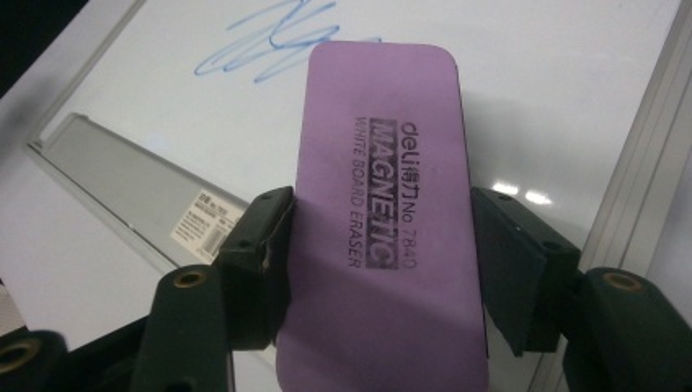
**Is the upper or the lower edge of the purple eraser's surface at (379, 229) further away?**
the upper edge

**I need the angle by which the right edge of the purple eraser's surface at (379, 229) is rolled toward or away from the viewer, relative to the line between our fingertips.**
3 deg toward the viewer

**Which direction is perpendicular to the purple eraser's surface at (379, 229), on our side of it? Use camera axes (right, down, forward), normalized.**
x=-0.04, y=-0.37, z=-0.93

